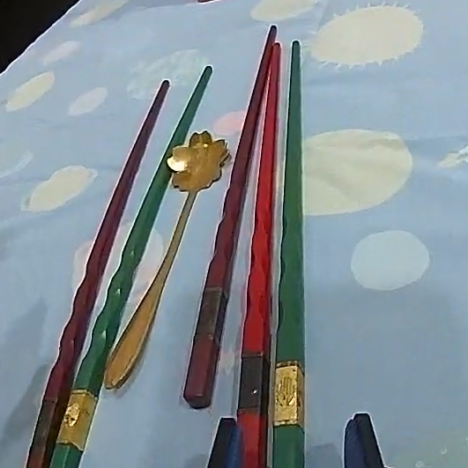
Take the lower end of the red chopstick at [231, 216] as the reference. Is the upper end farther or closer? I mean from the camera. farther
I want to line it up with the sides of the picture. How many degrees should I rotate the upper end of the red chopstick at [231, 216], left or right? turn it left by 12 degrees
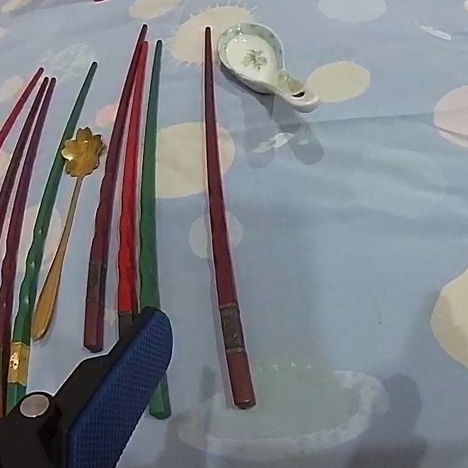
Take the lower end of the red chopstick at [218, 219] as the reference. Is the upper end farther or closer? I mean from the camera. farther
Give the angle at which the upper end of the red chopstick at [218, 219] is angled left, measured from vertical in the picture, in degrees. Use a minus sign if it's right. 6
